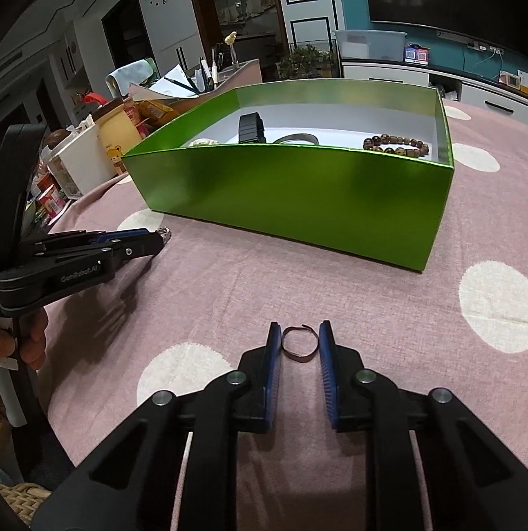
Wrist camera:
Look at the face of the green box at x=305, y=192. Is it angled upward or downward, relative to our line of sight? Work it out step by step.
Normal (right, down, forward): x=-0.48, y=0.75, z=-0.45
Result: Down.
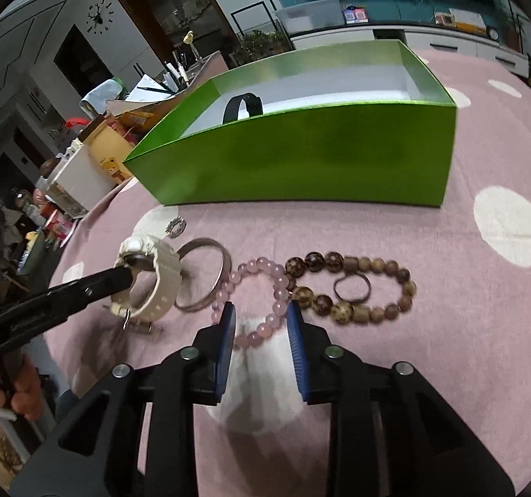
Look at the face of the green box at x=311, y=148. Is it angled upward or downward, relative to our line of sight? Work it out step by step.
Normal (right, down, forward): x=-0.31, y=0.85, z=-0.42
Result: Down.
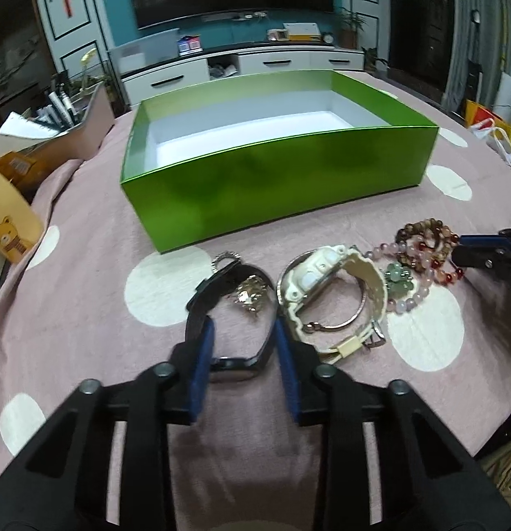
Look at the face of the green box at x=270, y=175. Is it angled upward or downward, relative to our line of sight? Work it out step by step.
Normal (right, down, forward): x=0.30, y=0.79, z=-0.54
Result: Down.
